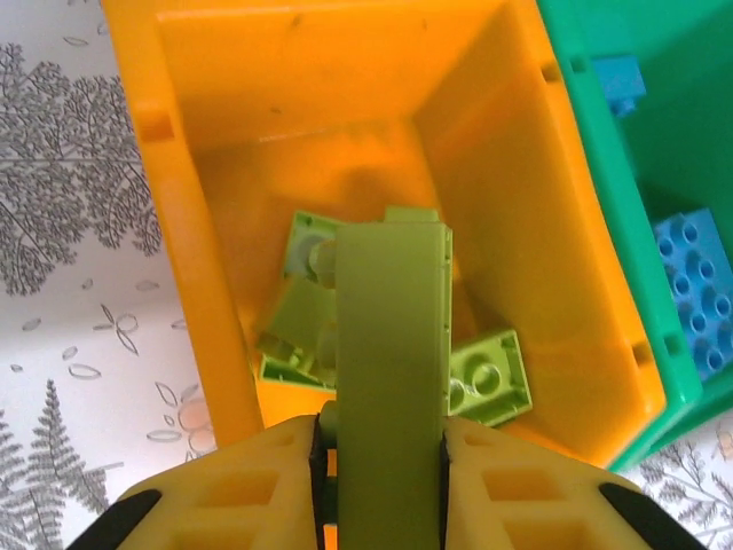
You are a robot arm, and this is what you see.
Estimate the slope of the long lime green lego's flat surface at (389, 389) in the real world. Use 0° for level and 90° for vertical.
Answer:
20 deg
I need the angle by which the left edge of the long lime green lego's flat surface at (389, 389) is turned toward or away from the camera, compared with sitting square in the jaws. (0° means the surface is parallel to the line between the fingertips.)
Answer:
away from the camera by 2 deg
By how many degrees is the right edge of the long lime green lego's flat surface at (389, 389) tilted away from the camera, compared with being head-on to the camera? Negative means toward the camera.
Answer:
0
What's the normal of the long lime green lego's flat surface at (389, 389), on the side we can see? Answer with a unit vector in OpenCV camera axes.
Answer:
(-0.05, 0.04, -1.00)
